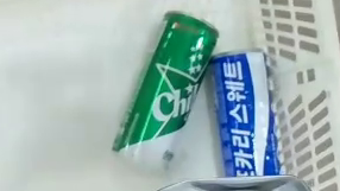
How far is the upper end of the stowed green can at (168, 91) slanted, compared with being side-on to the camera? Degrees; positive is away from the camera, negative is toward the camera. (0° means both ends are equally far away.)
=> 3
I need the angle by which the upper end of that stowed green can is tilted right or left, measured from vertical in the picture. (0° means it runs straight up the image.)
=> right by 24°
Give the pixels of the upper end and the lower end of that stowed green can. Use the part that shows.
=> (200, 20) and (137, 163)
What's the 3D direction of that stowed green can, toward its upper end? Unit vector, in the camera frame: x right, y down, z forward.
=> x=0.40, y=-0.92, z=0.05
